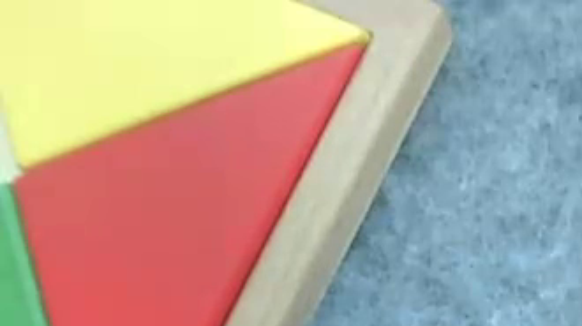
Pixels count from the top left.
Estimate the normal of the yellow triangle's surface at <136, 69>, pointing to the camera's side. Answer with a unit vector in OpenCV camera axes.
x=-0.38, y=-0.42, z=-0.83

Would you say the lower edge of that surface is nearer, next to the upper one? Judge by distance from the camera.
Yes

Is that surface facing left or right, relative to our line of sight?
Left

